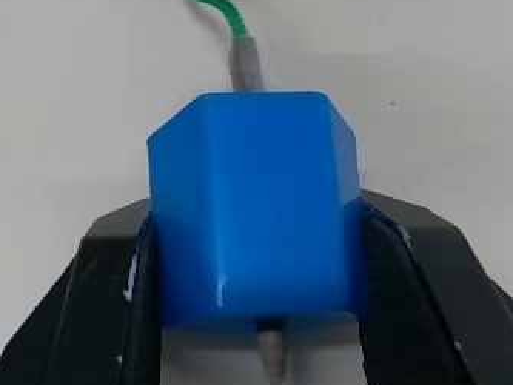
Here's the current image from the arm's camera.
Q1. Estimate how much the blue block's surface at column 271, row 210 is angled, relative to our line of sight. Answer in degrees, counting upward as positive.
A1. 13

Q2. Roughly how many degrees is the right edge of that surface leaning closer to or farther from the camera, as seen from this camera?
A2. 13° farther

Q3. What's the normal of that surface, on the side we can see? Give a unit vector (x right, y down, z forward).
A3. x=0.20, y=-0.25, z=-0.95

